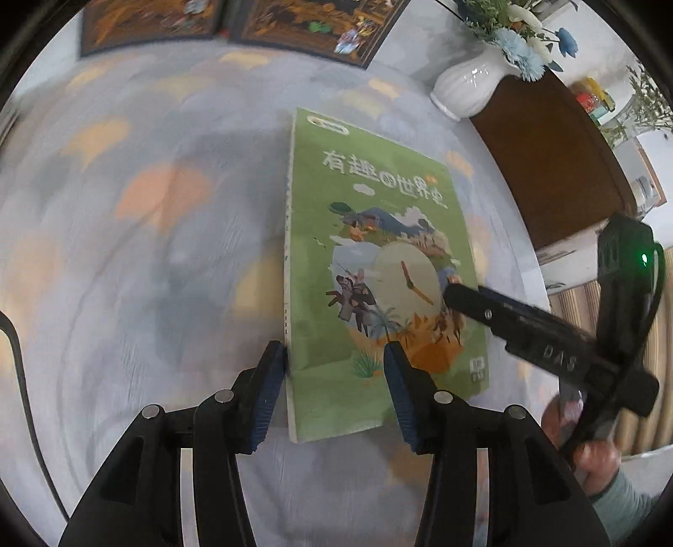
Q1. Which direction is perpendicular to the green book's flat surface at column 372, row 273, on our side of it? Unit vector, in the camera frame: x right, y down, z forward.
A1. x=0.41, y=-0.32, z=-0.86

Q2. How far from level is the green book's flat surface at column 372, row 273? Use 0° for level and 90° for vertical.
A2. 2°

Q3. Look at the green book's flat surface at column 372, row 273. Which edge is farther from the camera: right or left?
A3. the right edge

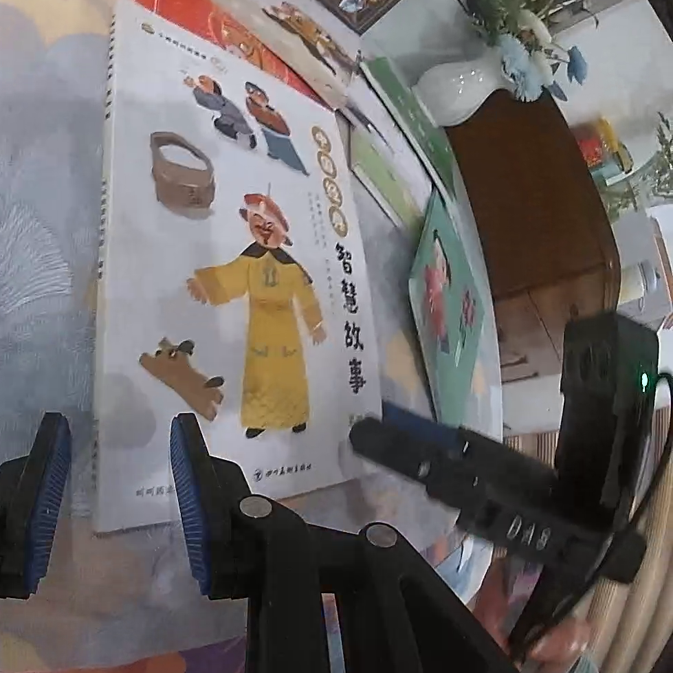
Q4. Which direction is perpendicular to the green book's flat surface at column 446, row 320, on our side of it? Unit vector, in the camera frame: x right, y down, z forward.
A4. x=0.86, y=-0.09, z=-0.51

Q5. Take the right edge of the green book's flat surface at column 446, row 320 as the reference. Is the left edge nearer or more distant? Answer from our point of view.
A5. nearer

